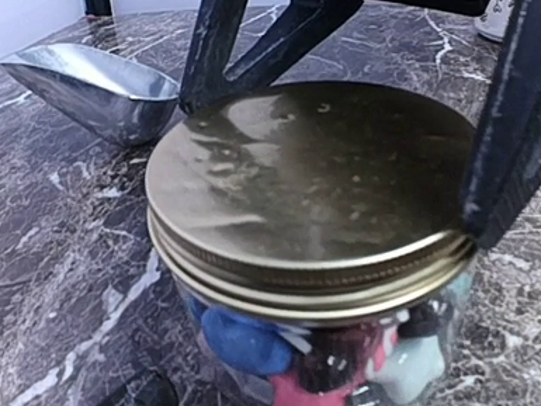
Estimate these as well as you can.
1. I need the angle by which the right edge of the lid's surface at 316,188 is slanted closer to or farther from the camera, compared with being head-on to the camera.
7° closer.
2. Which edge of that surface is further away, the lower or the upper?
Upper.
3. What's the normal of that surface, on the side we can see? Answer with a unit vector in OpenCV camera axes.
[-0.13, -0.78, -0.61]
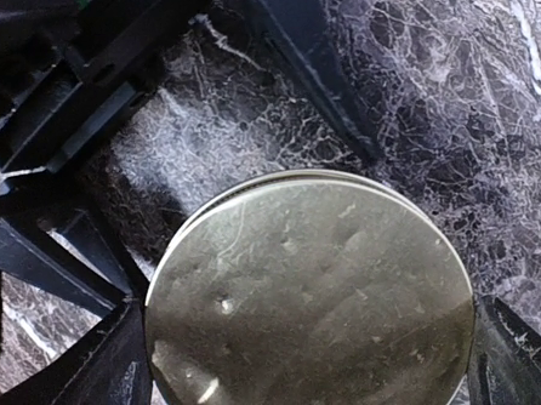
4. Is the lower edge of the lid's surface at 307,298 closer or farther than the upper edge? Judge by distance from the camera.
Farther.
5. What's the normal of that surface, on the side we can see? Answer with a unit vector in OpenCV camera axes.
[-0.07, 0.10, -0.99]
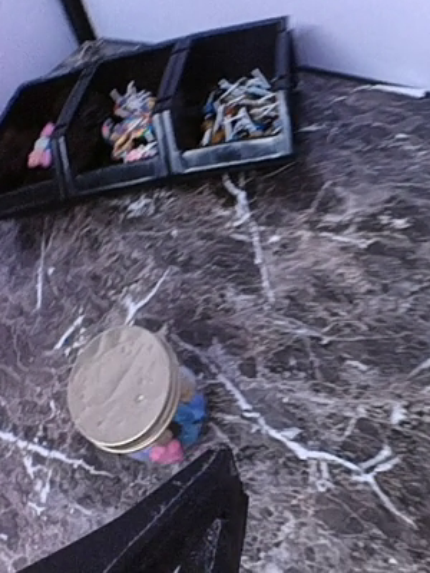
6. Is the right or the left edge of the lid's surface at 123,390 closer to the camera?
Right.
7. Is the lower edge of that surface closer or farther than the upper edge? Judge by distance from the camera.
Closer.
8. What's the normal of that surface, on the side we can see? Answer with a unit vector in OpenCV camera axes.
[-0.37, -0.50, -0.78]
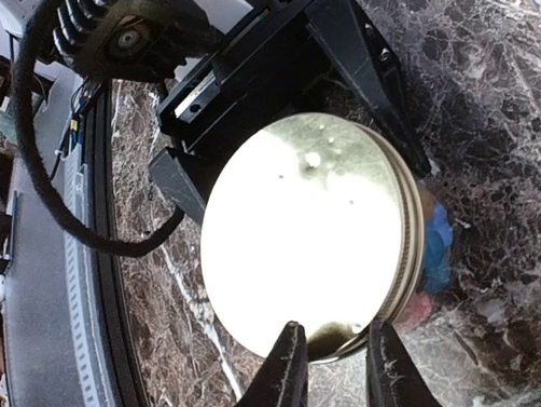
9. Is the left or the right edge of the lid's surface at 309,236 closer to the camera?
Right.
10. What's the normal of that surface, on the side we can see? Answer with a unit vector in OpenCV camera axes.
[-0.63, -0.21, -0.75]
